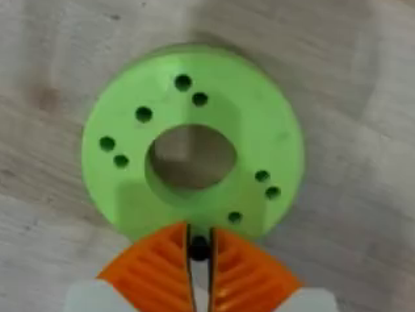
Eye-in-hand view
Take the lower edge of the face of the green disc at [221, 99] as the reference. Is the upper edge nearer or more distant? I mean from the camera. Nearer.
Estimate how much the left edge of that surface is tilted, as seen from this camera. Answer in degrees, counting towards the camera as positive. 1
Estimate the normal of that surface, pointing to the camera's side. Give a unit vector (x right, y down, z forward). (0.00, 0.38, -0.93)
